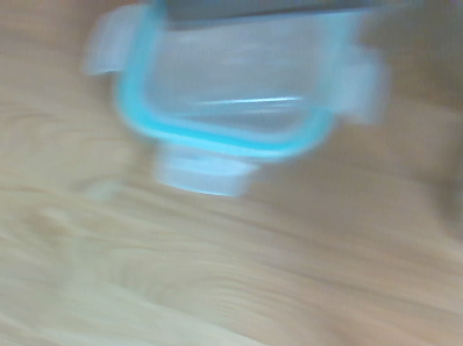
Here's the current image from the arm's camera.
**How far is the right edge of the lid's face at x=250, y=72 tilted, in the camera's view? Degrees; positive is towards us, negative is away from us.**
-7

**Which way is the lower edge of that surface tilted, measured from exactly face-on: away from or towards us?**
towards us

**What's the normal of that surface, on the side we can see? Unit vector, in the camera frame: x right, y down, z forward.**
(0.08, -0.45, -0.89)

